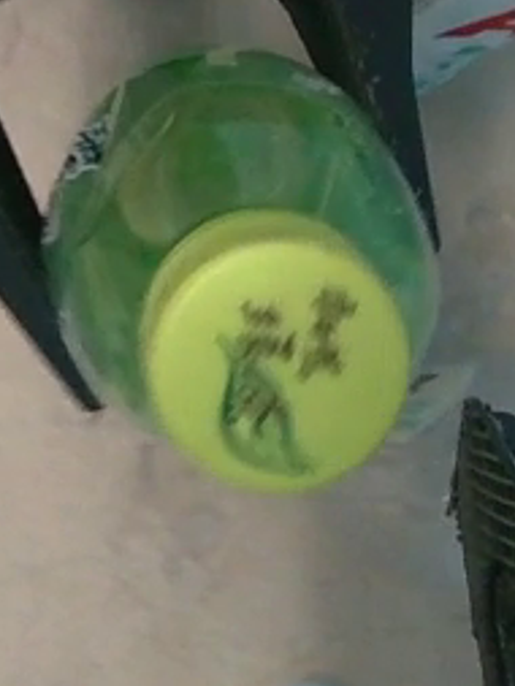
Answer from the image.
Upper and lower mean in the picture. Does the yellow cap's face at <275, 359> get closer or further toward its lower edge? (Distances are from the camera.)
further

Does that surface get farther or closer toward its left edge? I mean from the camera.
closer

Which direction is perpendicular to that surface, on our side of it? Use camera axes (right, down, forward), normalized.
[0.18, 0.43, -0.88]

